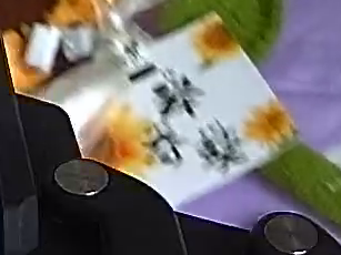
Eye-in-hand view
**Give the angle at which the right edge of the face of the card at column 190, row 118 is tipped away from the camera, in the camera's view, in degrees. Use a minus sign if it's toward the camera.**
-2

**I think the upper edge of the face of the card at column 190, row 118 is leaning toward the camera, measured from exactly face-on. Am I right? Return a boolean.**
False

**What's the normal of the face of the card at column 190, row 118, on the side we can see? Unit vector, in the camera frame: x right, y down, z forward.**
[-0.05, -0.46, -0.89]

